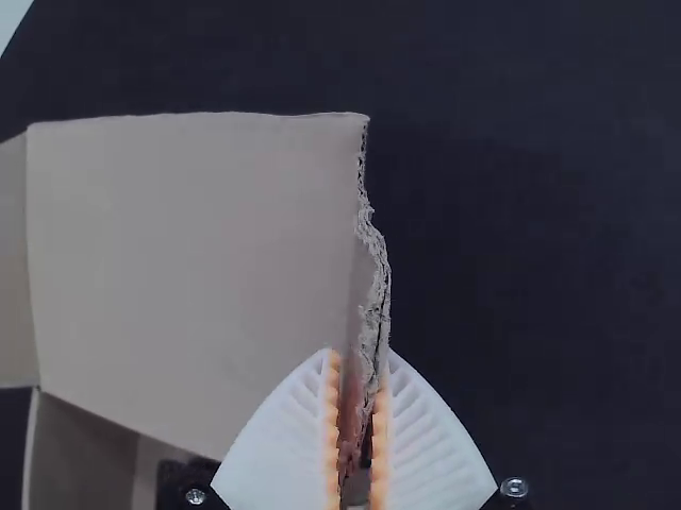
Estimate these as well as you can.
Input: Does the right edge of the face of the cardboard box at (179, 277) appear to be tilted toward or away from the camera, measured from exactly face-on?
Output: Toward the camera
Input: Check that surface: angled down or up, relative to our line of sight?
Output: Down
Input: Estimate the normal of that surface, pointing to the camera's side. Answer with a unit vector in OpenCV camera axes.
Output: [-0.39, 0.11, -0.92]
